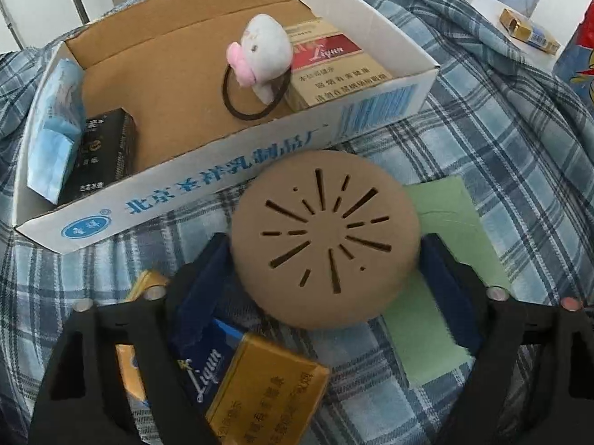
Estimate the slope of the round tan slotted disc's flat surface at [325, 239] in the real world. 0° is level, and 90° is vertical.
6°
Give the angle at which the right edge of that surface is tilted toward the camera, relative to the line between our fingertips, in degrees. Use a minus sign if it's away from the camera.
0
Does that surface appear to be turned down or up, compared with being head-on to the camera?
Up
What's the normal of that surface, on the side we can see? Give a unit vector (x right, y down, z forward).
x=-0.08, y=-0.39, z=-0.92
